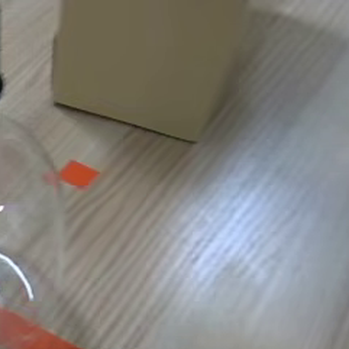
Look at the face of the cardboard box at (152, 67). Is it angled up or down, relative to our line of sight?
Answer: Down.
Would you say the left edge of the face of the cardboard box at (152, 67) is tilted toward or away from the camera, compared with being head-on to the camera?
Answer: Away.
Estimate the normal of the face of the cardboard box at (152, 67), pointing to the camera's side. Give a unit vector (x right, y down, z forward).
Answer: (-0.27, 0.52, -0.81)
